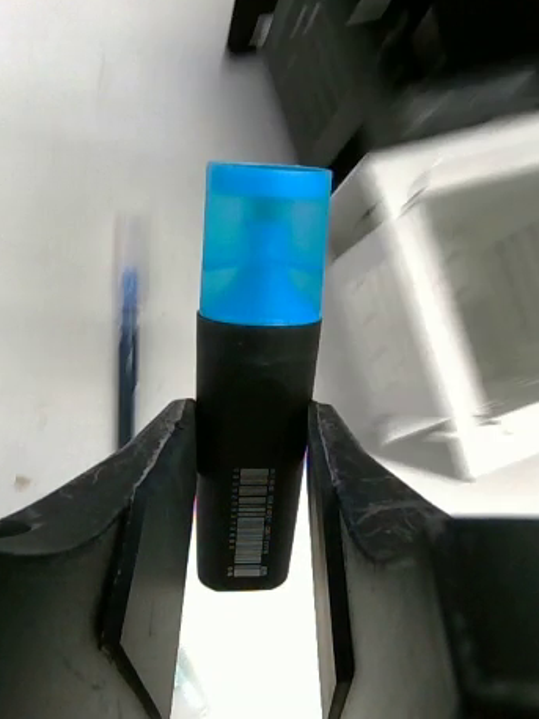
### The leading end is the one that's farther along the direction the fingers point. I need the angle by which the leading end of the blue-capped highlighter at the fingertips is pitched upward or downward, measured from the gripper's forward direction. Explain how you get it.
Ends: upper <277, 164>; lower <234, 590>
Axis, lower to upper (right, down, forward): (0.10, -0.94, -0.34)
Fingers: (0.01, -0.79, 0.62)
Result: upward by 58 degrees

